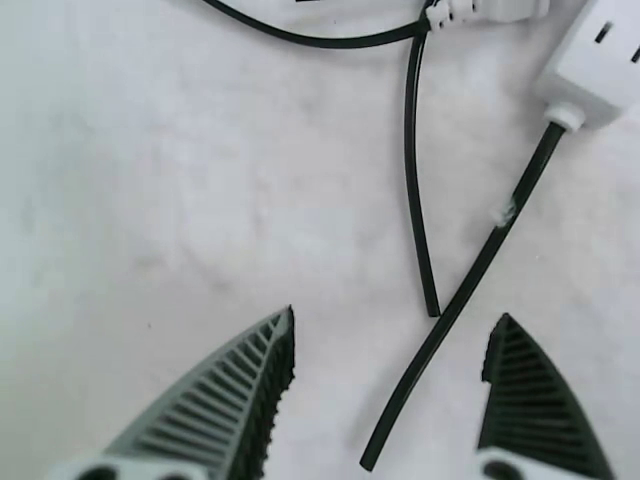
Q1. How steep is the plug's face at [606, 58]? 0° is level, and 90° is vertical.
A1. 12 degrees

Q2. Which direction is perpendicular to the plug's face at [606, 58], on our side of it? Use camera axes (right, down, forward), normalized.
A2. x=-0.28, y=0.15, z=-0.95

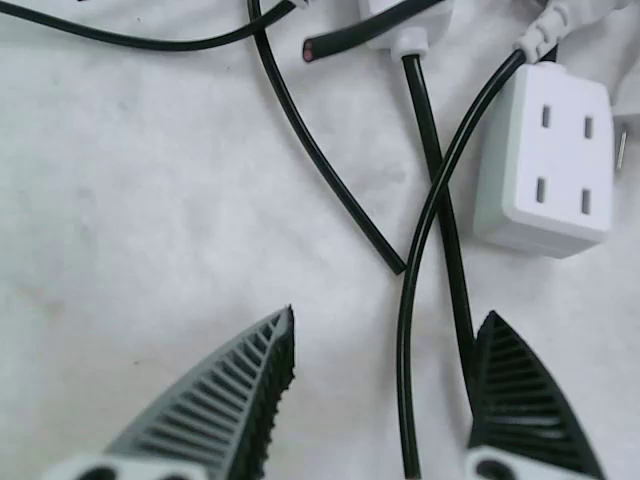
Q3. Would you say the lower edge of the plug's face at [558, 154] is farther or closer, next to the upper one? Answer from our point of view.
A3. closer

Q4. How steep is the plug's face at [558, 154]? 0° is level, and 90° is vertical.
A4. 18 degrees

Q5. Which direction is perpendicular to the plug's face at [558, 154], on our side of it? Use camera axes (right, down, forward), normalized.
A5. x=0.17, y=-0.25, z=-0.95

